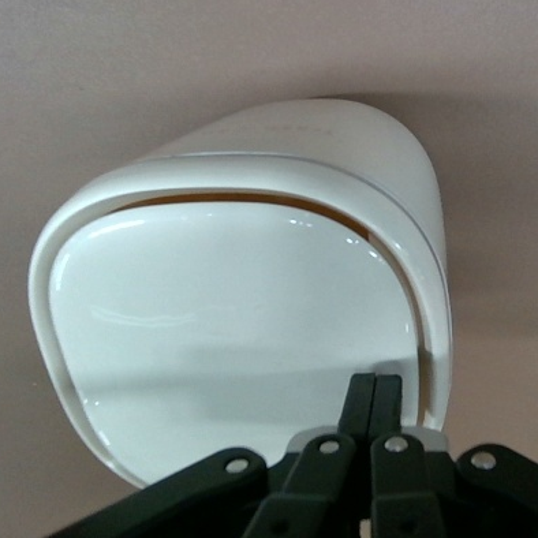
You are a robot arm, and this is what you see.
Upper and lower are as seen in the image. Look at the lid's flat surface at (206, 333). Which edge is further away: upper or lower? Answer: lower
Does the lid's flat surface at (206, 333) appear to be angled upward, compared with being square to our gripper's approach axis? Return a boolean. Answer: false
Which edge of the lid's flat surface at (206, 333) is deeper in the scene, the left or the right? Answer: left
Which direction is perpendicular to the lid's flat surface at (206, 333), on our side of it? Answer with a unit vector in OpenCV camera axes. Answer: [-0.30, 0.46, -0.84]
